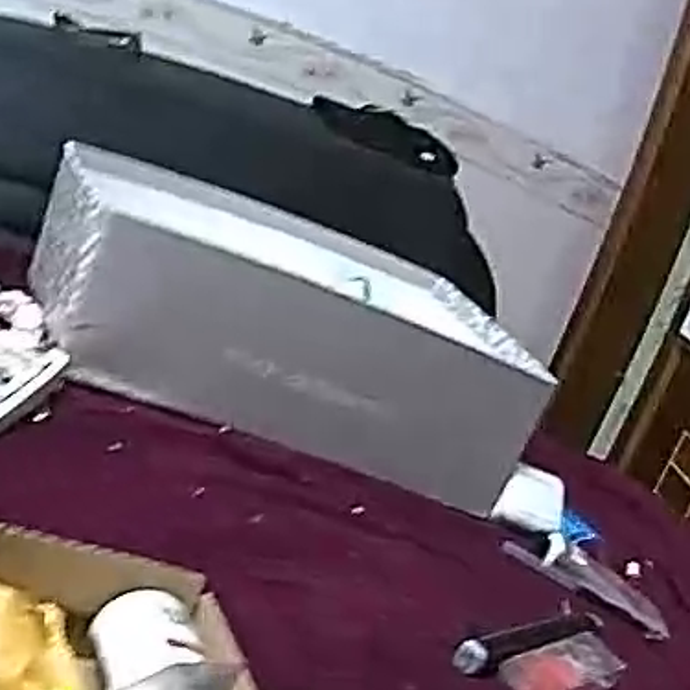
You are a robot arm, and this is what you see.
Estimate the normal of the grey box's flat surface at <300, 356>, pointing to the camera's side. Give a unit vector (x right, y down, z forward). x=0.30, y=0.35, z=-0.89
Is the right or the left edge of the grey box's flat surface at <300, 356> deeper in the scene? right
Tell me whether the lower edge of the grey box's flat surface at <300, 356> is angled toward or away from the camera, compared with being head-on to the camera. away
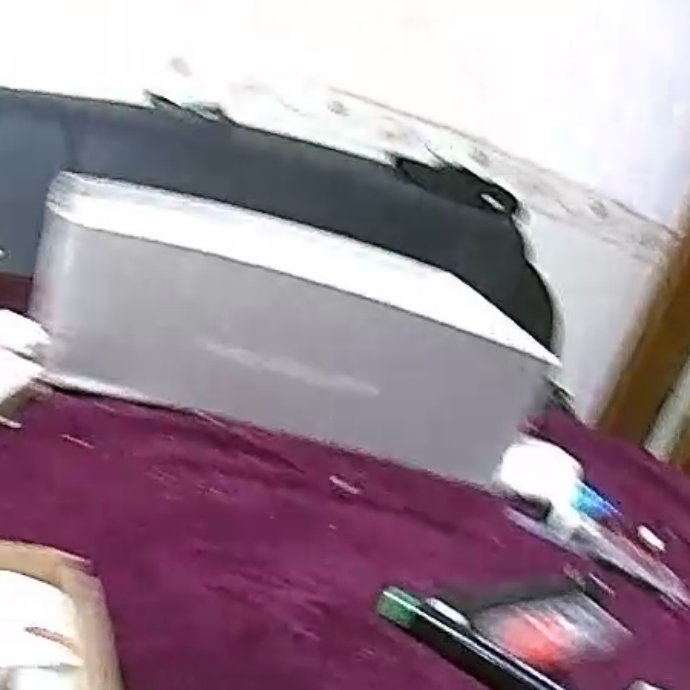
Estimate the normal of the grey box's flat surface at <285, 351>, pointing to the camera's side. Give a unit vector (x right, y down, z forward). x=0.20, y=0.34, z=-0.92
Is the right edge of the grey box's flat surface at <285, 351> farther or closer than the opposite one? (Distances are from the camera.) farther
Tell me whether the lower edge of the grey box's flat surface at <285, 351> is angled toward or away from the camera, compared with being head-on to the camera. away
